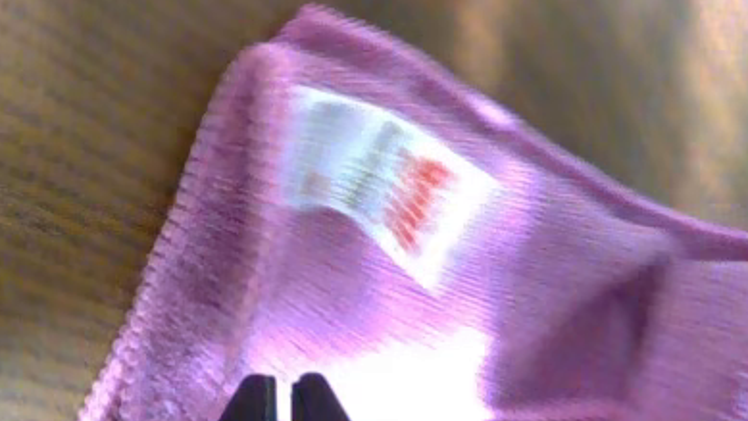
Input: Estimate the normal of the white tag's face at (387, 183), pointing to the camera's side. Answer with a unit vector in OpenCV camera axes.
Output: x=0.63, y=0.30, z=-0.72
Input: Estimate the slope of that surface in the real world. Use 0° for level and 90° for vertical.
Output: 2°
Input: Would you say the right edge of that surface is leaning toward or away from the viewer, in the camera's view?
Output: away from the viewer
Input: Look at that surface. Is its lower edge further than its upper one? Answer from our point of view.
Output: yes
